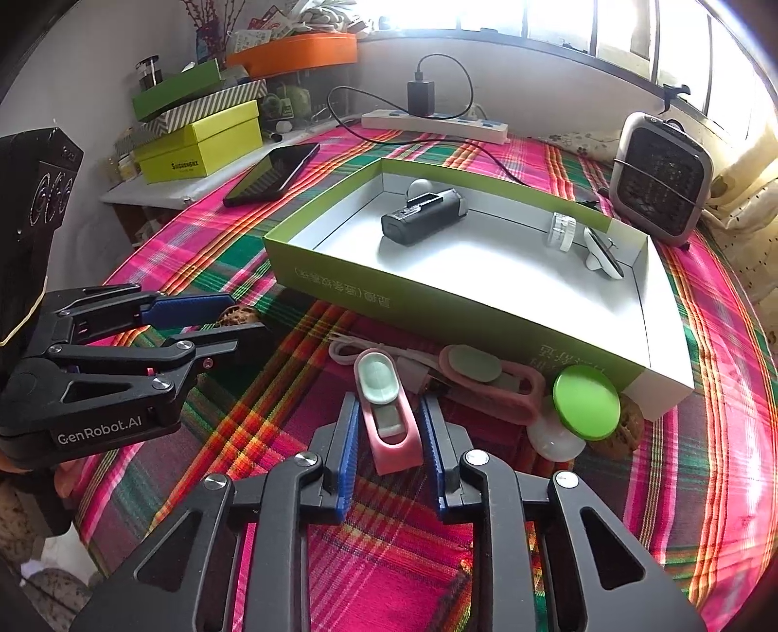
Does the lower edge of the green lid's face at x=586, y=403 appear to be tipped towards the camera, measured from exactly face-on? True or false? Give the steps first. Normal (right, down, forward): (-0.01, -0.67, -0.74)
Result: True.
